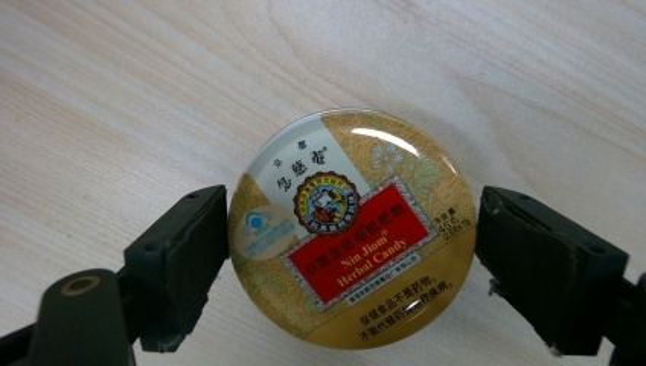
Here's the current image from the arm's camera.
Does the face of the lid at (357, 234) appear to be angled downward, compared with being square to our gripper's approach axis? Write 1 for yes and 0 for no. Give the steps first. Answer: Normal (right, down, forward): (-0.03, 0.15, -0.99)
Fingers: (-0.01, -0.31, 0.95)
Result: 0
